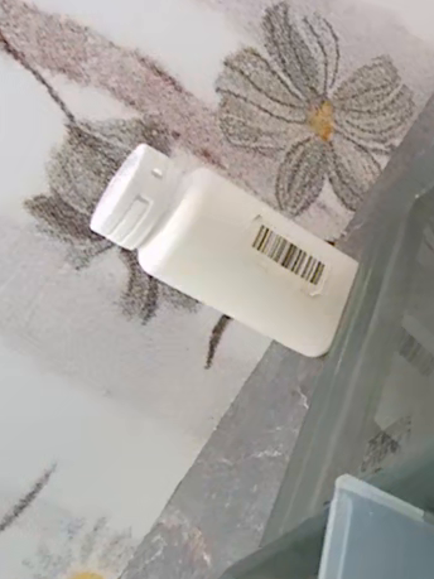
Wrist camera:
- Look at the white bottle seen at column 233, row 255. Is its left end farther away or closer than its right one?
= closer
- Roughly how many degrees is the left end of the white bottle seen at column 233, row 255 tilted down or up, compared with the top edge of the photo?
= 31° up
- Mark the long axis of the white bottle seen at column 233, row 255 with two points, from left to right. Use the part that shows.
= column 110, row 180 and column 343, row 322
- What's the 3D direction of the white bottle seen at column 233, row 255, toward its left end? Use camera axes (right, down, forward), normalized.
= [-0.84, -0.50, -0.21]
